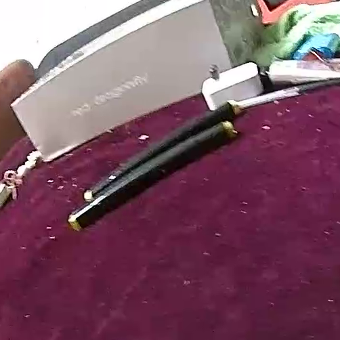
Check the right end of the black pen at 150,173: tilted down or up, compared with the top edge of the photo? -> Up.
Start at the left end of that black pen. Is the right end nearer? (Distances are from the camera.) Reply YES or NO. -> YES
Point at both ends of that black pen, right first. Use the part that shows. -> 234,126 and 70,226
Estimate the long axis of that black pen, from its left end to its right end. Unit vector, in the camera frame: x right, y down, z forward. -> x=0.88, y=-0.46, z=-0.12
